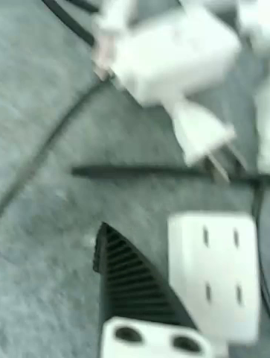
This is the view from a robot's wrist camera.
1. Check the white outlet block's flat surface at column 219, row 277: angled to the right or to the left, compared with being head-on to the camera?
To the right
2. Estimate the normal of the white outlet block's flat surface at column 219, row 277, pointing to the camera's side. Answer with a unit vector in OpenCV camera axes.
(0.20, -0.14, -0.97)
